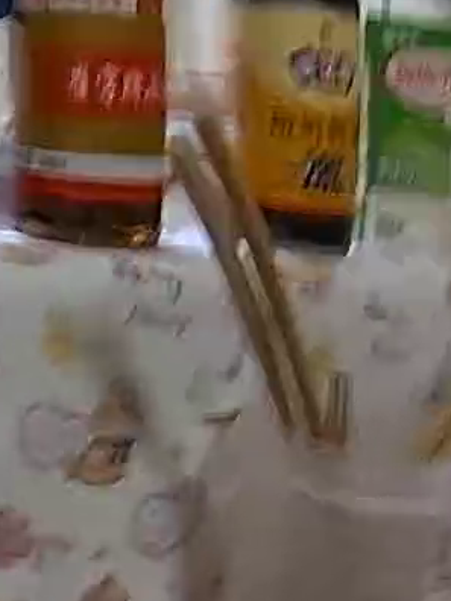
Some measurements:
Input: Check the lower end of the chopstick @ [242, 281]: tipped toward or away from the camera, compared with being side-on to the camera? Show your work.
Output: Ends: lower [296, 434]; upper [175, 133]
Axis, upper to lower (right, down, forward): (0.34, 0.73, 0.59)
Result: away
